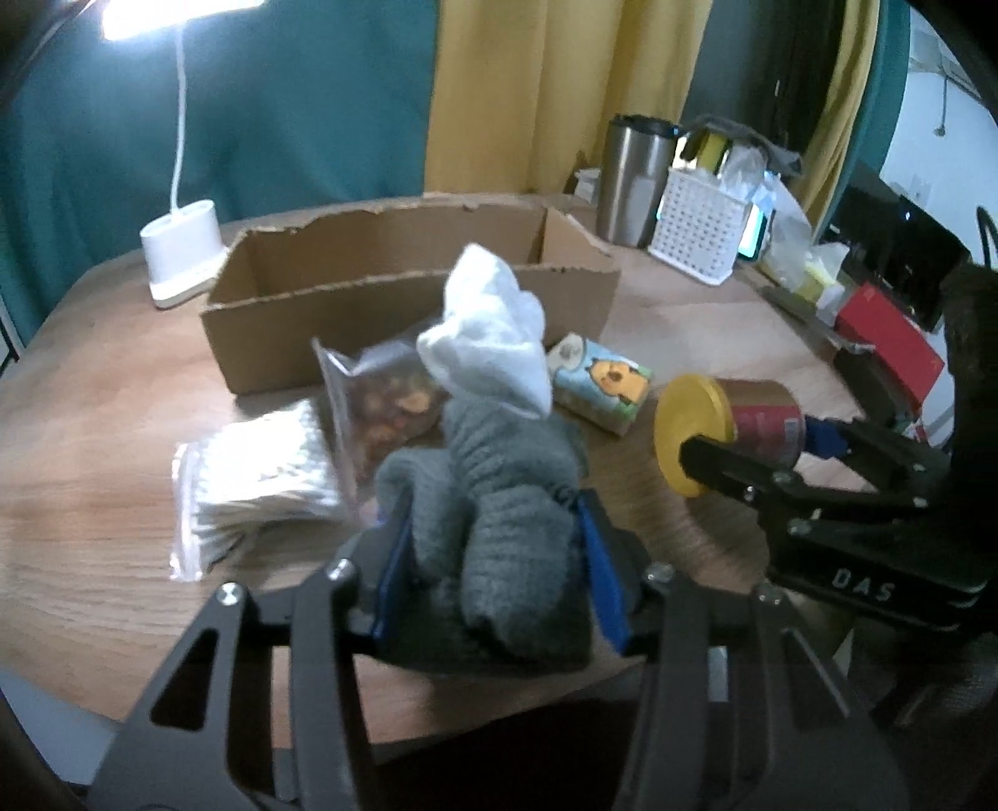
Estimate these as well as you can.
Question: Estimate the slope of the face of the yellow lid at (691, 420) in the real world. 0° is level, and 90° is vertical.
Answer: 78°.

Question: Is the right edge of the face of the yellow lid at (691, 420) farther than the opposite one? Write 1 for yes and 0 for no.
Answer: 0

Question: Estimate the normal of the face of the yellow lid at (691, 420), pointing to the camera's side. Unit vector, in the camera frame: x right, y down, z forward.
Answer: x=-0.91, y=-0.01, z=-0.41

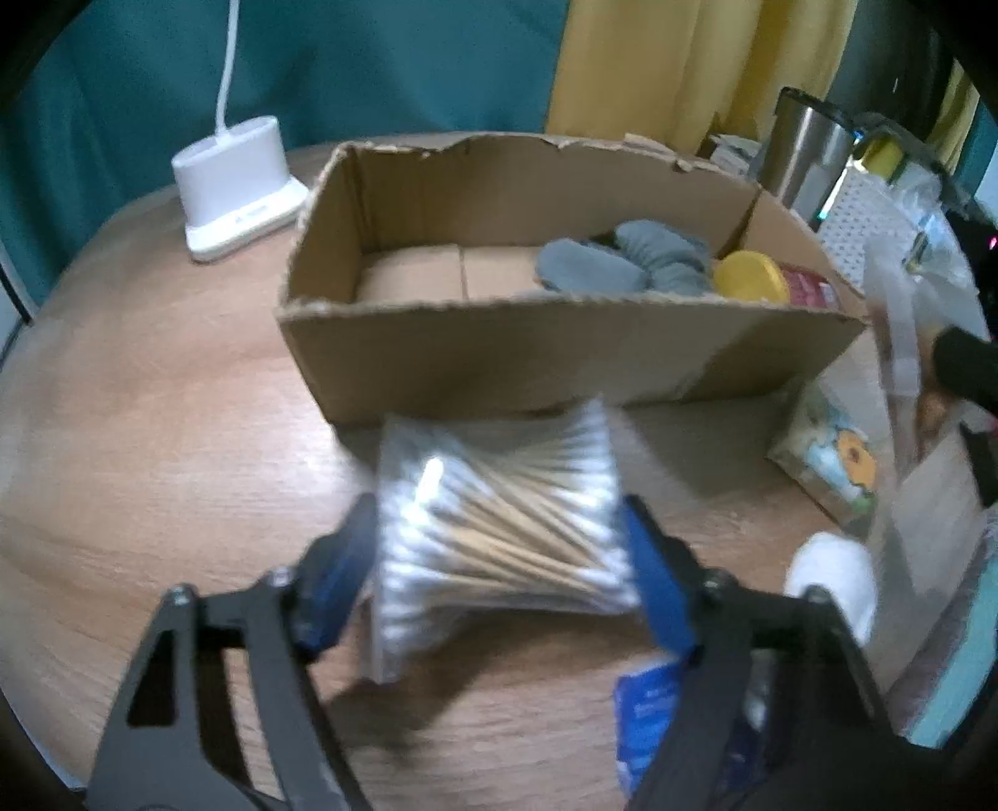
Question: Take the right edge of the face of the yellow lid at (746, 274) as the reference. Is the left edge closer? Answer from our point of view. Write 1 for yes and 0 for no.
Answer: 0

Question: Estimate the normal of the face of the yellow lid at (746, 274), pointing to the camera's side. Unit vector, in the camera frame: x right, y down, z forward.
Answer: x=-0.97, y=0.07, z=-0.24

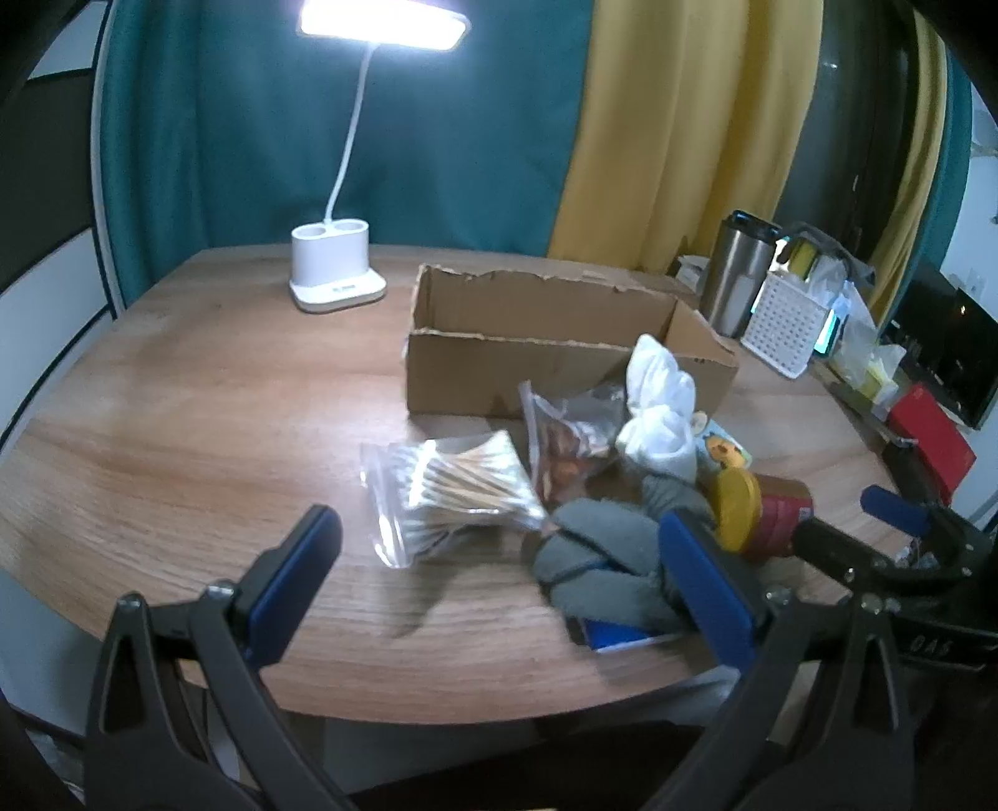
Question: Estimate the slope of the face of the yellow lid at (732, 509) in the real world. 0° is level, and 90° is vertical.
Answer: 79°.

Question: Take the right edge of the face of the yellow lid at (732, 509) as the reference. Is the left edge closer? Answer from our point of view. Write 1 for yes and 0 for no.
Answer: 0

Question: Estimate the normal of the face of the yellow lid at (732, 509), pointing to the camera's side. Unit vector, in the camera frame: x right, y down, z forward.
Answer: x=-0.94, y=-0.24, z=-0.23

